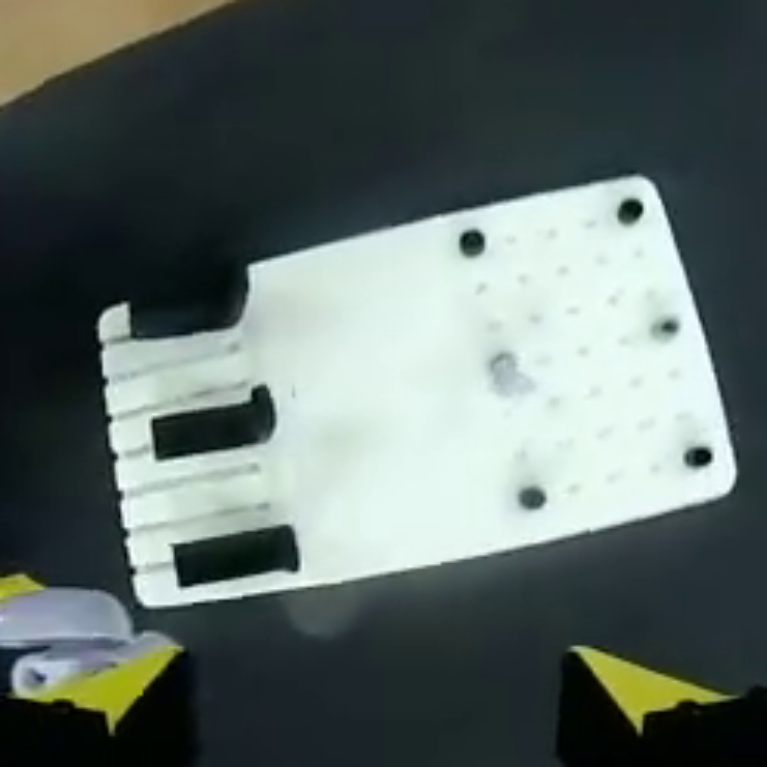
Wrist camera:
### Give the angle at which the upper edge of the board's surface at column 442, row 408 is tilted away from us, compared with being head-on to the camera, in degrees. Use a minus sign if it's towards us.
7

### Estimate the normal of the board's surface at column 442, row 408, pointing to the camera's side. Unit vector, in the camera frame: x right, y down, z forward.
(-0.14, -0.16, -0.98)

